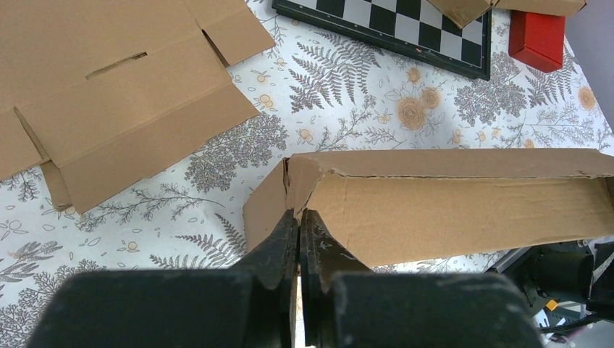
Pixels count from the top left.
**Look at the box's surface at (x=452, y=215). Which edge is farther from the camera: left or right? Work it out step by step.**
Normal (right, down, forward): x=0.26, y=-0.19, z=-0.95
Result: The right edge.

